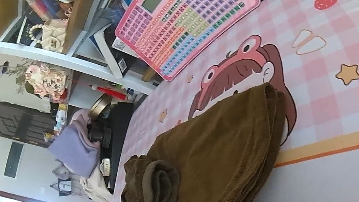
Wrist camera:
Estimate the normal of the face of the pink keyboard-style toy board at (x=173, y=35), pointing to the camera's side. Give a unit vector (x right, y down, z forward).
x=-0.48, y=0.51, z=-0.71
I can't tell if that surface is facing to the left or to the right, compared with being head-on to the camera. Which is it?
to the left
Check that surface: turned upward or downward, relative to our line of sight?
downward
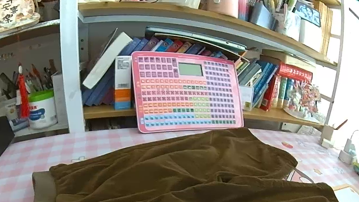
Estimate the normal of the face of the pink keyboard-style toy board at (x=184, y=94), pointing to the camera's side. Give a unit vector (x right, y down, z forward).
x=0.41, y=-0.23, z=-0.89
